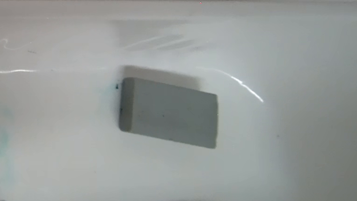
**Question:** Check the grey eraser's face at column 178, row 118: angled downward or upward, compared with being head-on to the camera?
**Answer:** Down

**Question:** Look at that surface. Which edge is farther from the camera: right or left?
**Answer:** Right

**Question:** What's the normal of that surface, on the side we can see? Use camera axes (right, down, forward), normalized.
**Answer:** x=0.70, y=0.10, z=-0.70

